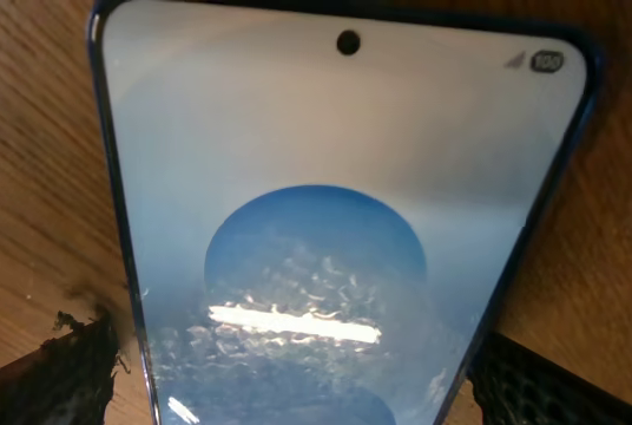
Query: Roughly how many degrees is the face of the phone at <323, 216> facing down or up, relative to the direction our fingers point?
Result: 1 degree down
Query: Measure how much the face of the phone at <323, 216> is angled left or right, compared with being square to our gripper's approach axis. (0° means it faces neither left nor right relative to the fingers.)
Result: 1 degree left
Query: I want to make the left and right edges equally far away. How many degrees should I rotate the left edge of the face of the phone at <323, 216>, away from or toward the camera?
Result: Turn it 2 degrees away from the camera
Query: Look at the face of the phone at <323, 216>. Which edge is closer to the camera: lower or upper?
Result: Upper
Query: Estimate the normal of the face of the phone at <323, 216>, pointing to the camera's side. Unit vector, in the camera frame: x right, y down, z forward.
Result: x=0.02, y=0.45, z=-0.89
